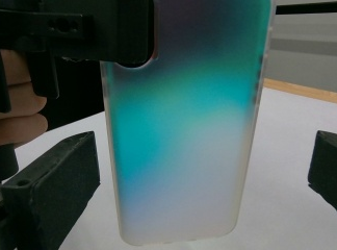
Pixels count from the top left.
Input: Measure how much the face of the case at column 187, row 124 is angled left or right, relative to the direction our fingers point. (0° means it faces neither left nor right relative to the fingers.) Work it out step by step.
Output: Normal (right, down, forward): (0.07, 0.42, -0.91)
Fingers: (0.06, -0.31, 0.95)
Result: right by 7 degrees
